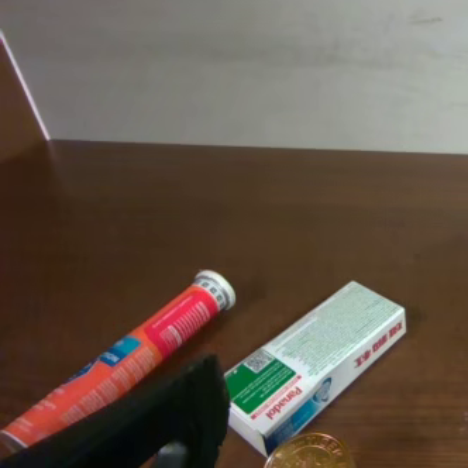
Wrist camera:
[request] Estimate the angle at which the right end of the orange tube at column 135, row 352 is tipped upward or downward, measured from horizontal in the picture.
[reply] Up by 39 deg.
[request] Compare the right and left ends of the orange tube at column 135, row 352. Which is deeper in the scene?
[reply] Right.
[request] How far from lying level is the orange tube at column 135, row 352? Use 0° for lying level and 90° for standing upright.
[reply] 1 deg.
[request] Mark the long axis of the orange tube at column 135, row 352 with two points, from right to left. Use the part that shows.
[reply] column 224, row 279 and column 13, row 449
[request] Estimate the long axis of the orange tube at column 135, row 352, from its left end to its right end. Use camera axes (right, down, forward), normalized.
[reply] x=0.65, y=-0.52, z=0.55
